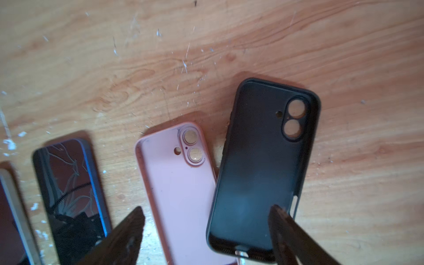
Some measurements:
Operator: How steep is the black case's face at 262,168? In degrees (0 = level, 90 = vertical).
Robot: 6 degrees.
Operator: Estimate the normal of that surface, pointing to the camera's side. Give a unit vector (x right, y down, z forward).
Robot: x=0.02, y=0.07, z=-1.00
